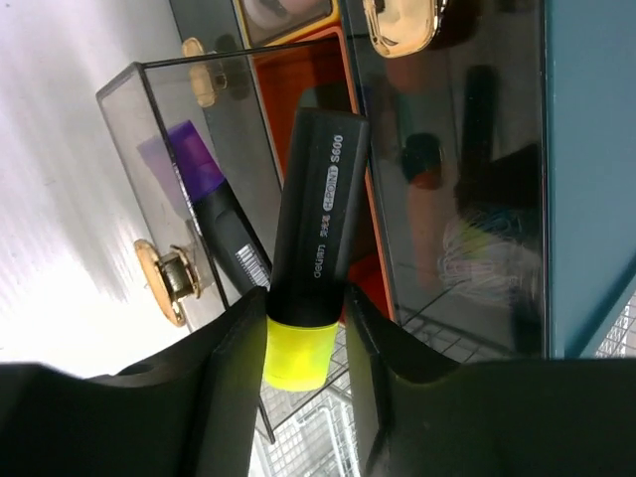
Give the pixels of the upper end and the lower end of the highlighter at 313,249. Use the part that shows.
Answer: 332,110 and 294,391
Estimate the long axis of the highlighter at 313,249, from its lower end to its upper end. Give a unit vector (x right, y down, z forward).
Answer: x=0.13, y=-0.94, z=-0.31
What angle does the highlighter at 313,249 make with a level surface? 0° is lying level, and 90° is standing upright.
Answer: 11°
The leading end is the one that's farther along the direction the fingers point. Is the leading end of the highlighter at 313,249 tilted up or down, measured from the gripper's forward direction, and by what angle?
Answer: up by 58°
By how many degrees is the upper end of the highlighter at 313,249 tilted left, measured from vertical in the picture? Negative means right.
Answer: -8
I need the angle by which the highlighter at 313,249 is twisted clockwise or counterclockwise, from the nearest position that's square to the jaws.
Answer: clockwise by 10°
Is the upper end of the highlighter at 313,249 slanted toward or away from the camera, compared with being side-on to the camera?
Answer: toward the camera
